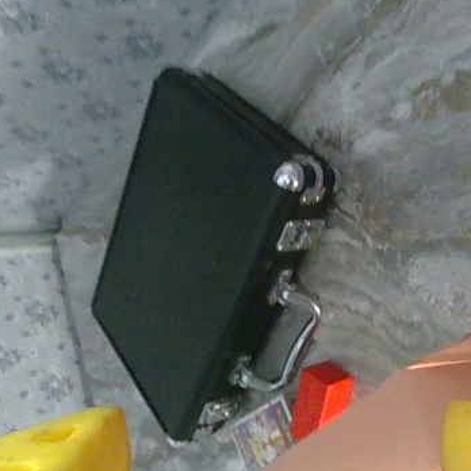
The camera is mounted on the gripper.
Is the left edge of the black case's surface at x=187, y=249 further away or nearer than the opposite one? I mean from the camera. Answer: further away
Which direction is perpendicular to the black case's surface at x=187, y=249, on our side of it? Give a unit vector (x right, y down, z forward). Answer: [-0.77, 0.05, -0.64]
